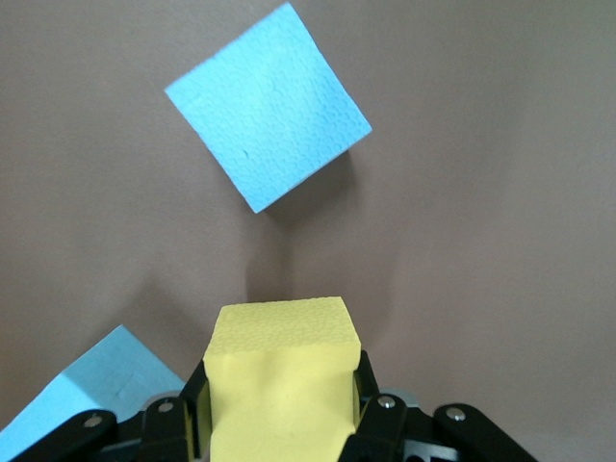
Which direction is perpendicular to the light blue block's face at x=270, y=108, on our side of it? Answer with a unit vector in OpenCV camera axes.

x=0.04, y=0.10, z=-0.99

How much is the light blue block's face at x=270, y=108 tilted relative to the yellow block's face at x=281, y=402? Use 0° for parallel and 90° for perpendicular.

4 degrees

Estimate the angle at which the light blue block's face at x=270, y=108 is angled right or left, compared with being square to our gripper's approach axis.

right by 2 degrees

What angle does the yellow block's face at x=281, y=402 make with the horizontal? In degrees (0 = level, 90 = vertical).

4 degrees

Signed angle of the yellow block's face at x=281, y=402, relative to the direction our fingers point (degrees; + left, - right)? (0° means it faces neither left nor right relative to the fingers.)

-5

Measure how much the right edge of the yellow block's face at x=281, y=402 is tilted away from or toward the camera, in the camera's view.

away from the camera by 2 degrees

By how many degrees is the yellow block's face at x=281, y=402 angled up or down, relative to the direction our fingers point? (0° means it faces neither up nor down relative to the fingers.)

up by 4 degrees

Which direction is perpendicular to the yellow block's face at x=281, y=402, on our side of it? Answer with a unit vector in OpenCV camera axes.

x=0.09, y=0.04, z=-1.00

